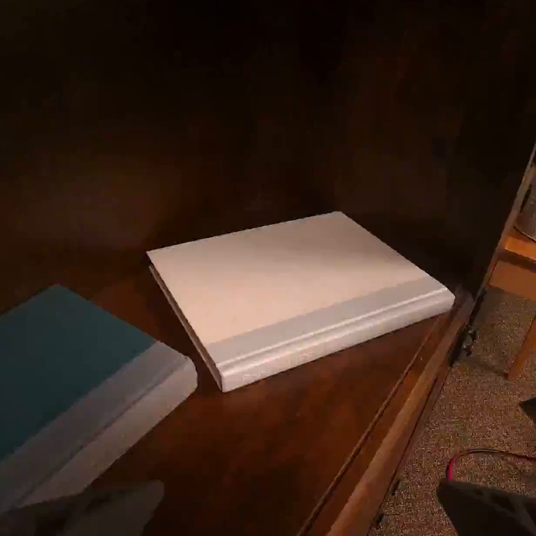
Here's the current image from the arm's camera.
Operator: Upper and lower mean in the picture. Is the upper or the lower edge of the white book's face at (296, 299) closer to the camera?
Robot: the lower edge
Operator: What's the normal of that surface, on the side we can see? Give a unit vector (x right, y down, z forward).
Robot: (0.02, -0.85, -0.53)
